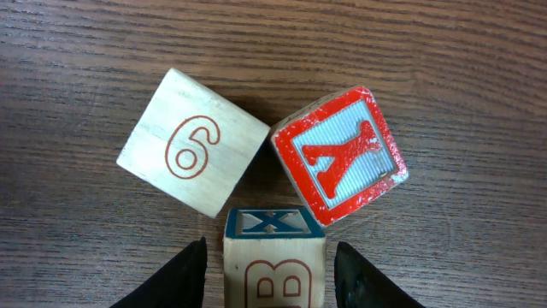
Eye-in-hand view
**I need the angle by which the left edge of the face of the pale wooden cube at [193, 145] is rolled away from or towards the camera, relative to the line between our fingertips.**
Towards the camera by 5°.

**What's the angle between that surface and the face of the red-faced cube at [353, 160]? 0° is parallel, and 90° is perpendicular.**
0°.

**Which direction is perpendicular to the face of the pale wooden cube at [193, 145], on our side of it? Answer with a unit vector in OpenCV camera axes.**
[0.09, 0.12, -0.99]

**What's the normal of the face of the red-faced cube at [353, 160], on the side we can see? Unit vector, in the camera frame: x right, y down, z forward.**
[0.10, 0.11, -0.99]

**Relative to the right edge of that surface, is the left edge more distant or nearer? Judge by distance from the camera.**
Nearer.

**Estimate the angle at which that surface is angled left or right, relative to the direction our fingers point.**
Right by 6°.

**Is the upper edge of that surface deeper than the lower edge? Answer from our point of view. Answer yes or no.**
No.

